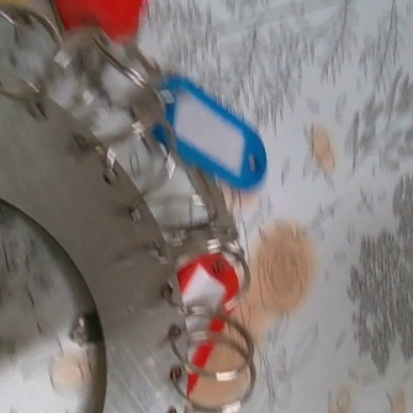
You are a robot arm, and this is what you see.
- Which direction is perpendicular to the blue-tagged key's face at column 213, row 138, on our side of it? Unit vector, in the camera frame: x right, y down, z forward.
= x=0.67, y=-0.12, z=-0.73
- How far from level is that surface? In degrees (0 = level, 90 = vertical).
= 2°
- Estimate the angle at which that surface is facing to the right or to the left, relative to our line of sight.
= Right by 44°
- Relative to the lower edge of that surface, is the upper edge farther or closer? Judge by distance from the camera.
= Farther
